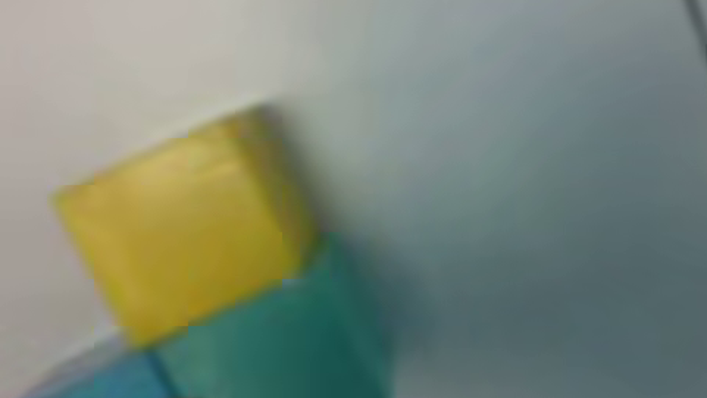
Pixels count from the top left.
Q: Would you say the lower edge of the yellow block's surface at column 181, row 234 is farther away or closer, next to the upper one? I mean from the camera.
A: Farther away
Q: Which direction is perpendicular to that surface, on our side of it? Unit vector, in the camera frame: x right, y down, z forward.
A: x=-0.04, y=0.15, z=-0.99
